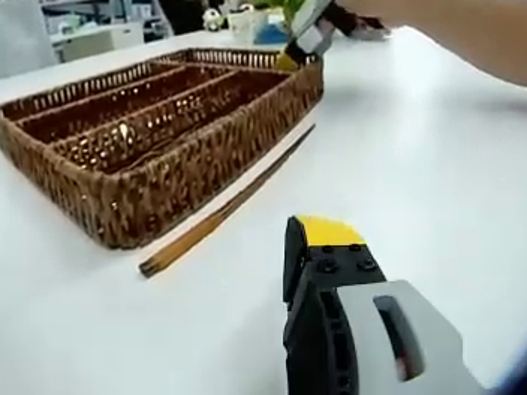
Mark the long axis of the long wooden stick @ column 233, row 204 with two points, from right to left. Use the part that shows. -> column 314, row 124 and column 141, row 272
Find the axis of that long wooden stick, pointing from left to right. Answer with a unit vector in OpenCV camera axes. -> x=0.49, y=-0.48, z=0.72
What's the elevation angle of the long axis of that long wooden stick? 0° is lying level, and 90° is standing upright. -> 1°
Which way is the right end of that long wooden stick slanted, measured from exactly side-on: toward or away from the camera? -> Away
